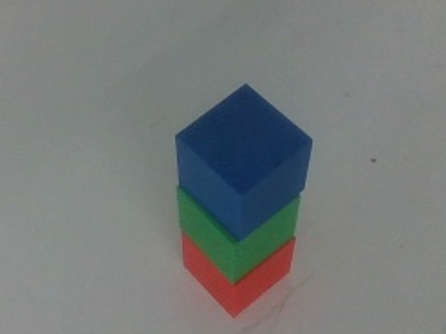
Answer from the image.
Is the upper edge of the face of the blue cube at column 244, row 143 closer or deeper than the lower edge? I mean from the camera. deeper
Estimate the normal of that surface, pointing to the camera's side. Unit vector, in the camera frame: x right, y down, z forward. [-0.03, -0.47, -0.88]
